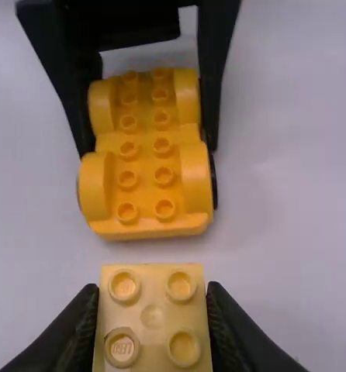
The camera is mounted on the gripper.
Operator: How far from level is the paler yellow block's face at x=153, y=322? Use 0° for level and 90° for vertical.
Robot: 5 degrees
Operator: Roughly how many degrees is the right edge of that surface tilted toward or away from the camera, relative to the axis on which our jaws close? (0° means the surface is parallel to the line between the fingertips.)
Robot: 1 degree toward the camera
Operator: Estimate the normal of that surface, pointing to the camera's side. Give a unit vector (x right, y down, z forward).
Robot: [0.02, -0.53, -0.85]
